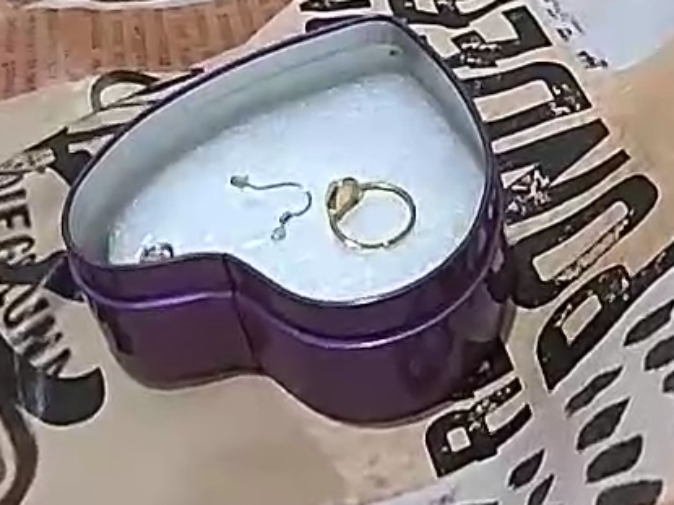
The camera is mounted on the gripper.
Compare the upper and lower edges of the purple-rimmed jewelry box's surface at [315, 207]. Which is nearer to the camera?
lower

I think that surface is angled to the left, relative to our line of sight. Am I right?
yes

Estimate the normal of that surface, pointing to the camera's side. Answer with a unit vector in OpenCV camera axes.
[-0.20, -0.72, -0.67]

